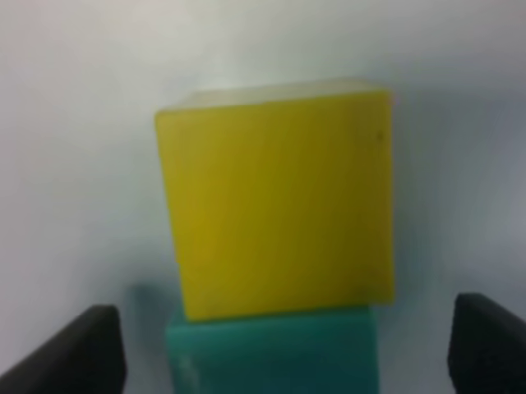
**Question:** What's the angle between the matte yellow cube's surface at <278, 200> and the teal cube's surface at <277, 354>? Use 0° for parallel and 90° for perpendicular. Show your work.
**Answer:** Normal (right, down, forward): [0.03, 0.26, -0.96]
Other normal: [0.02, 0.21, -0.98]
Result: 3°

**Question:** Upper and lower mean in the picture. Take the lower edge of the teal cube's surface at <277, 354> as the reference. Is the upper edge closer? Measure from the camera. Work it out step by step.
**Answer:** Normal (right, down, forward): [0.02, 0.21, -0.98]
Result: Yes

